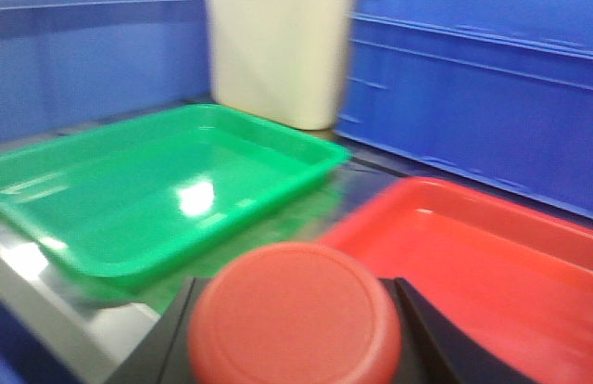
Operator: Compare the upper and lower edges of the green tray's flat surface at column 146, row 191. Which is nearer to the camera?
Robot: The lower edge
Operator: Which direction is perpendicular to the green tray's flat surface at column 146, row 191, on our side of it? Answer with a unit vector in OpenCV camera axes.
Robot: [0.05, -0.88, -0.47]
